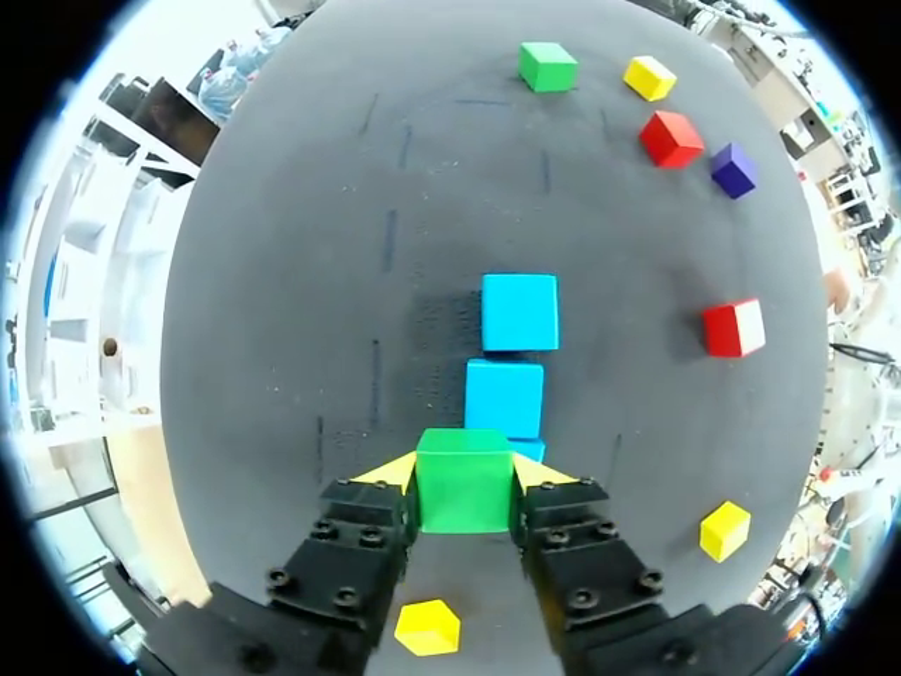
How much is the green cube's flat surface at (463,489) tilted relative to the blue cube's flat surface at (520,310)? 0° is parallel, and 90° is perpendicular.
9°.
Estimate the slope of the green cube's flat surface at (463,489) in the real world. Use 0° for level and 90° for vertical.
9°.
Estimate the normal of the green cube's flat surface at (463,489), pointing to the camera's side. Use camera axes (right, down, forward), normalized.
(-0.03, -0.20, -0.98)
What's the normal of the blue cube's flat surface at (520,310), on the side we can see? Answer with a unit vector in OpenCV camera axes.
(-0.11, -0.07, -0.99)
